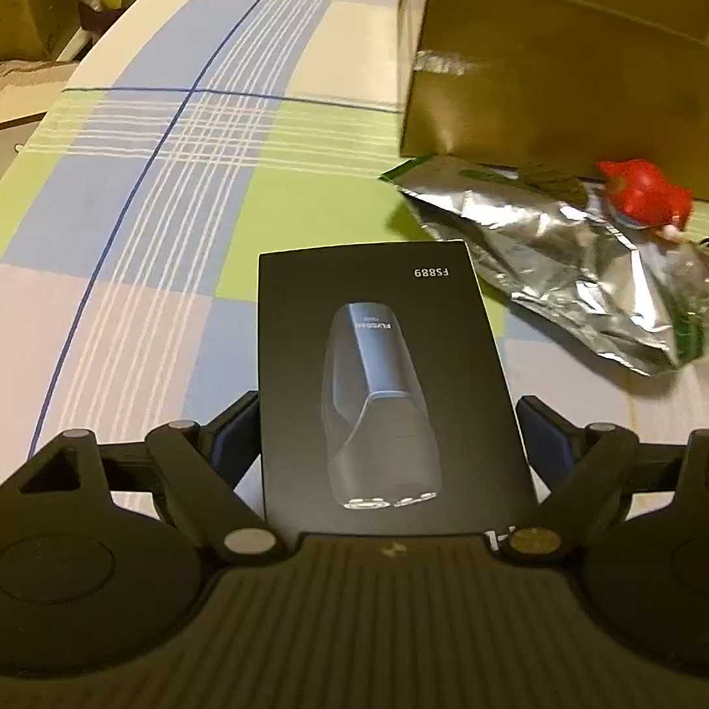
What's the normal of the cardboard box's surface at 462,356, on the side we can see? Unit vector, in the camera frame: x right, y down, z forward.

[-0.01, -0.47, -0.88]

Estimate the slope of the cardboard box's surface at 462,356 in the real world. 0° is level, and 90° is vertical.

5°

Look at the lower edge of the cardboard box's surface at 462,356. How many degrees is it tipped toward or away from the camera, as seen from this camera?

28° toward

